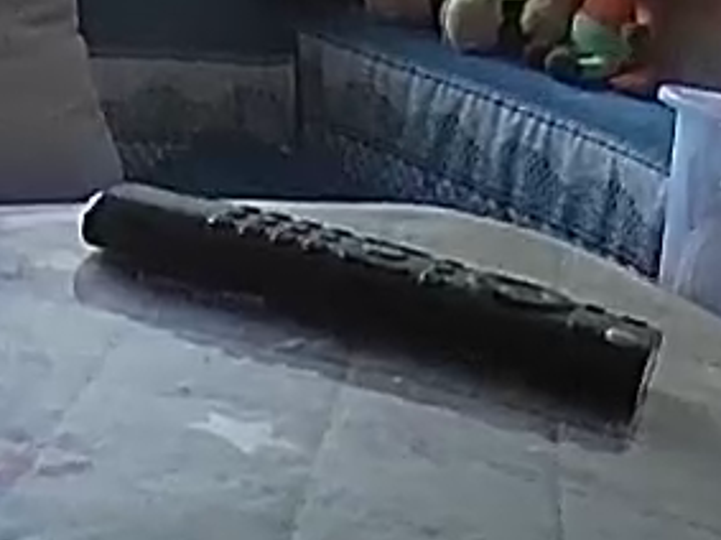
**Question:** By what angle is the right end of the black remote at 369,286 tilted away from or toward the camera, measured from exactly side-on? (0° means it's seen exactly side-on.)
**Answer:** Toward by 11°

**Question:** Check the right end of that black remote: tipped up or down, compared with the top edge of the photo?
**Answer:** Down

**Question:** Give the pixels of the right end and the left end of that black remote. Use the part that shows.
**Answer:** 649,374 and 84,212

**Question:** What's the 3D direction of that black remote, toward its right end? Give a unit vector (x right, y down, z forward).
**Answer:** (0.95, 0.26, -0.19)

